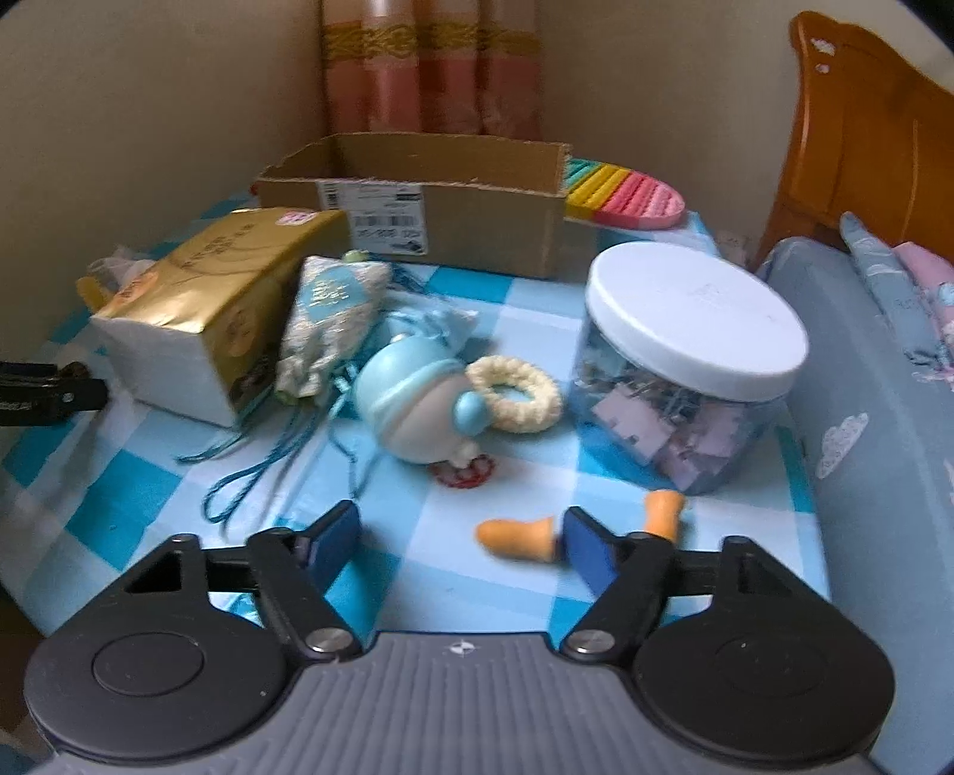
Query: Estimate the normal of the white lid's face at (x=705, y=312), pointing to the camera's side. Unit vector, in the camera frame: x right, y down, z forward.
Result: (0.02, -0.72, -0.69)
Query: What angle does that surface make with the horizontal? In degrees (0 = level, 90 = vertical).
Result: 1 deg
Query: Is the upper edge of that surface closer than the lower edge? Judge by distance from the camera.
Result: no
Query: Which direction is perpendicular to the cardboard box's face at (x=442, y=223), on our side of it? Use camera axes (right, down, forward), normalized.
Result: (-0.20, 0.71, -0.68)
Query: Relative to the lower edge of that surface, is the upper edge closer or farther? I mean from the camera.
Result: closer
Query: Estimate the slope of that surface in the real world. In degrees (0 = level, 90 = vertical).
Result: 87 deg
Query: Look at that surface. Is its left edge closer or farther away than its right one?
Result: farther away
